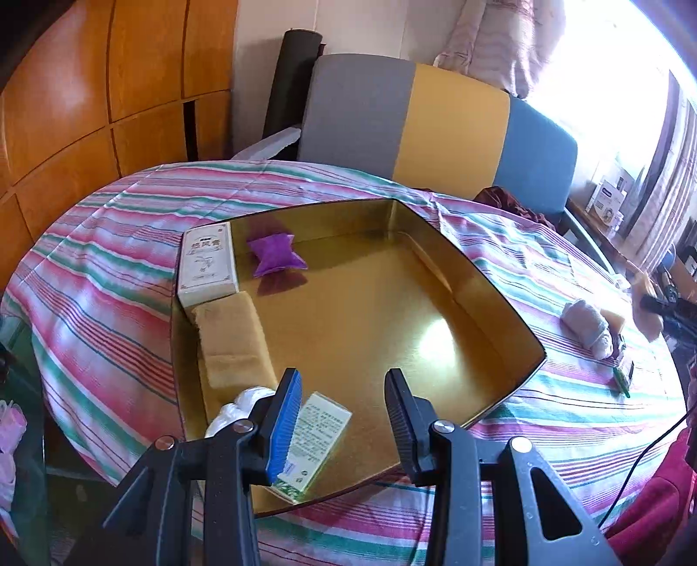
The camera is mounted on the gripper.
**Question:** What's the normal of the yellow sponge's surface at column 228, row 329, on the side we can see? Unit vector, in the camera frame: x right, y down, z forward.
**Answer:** (0.07, -0.85, -0.53)

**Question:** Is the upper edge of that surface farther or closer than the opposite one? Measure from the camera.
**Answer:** farther

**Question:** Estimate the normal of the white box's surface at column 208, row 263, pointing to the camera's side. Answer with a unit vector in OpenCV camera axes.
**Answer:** (0.17, -0.71, -0.69)

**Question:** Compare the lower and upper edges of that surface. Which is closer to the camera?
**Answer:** the lower edge

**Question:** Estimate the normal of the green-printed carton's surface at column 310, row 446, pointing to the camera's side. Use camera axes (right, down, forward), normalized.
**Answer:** (0.14, -0.73, -0.67)

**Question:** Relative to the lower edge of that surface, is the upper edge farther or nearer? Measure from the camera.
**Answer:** farther

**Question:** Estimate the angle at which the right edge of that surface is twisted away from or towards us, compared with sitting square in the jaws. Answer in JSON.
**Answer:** {"direction": "away", "degrees": 6}

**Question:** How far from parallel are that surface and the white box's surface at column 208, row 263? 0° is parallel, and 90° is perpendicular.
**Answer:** 2 deg

